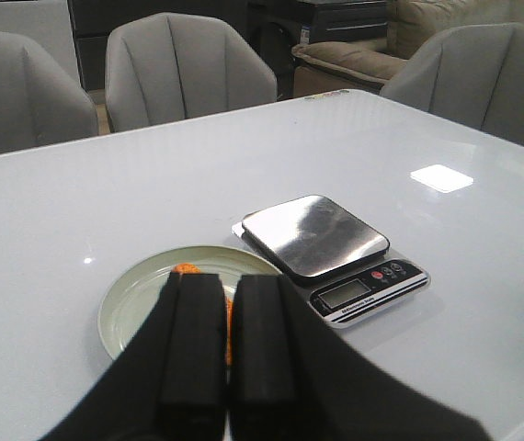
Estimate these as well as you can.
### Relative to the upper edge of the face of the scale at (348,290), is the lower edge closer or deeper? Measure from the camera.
Closer

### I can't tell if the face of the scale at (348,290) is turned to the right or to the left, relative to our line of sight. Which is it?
Right

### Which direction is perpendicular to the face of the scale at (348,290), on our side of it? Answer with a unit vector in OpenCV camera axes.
(0.09, -0.78, -0.62)

